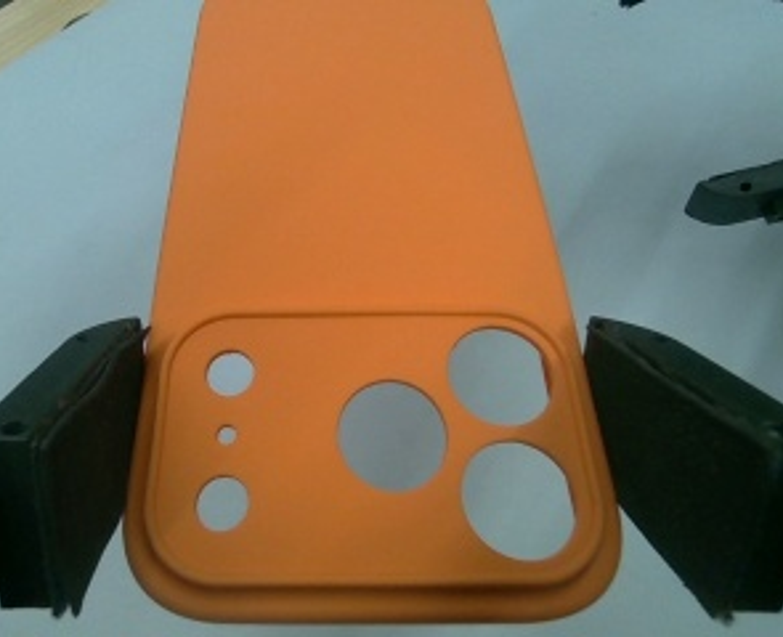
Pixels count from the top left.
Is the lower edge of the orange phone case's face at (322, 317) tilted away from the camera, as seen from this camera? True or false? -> false
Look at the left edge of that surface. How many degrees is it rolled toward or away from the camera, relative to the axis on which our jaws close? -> 0°
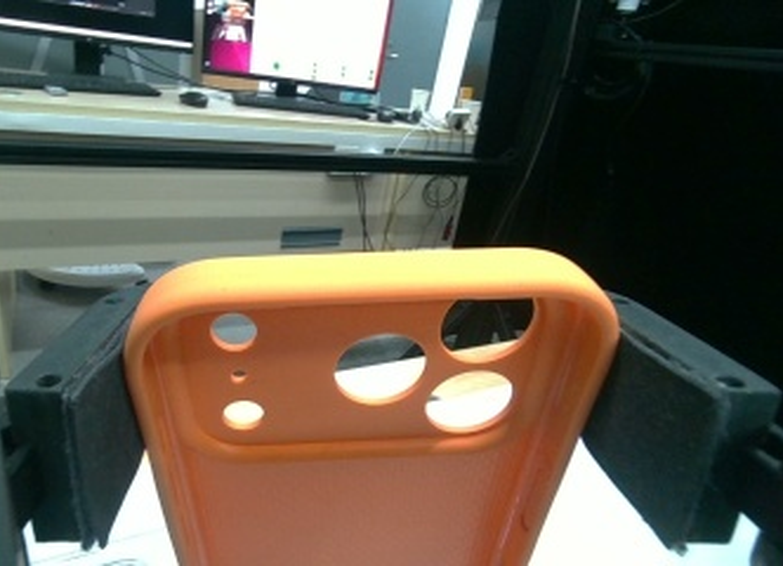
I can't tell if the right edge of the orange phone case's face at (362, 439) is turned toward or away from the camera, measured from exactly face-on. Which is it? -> away
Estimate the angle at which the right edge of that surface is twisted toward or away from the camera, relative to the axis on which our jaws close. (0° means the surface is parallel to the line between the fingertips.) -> away by 2°
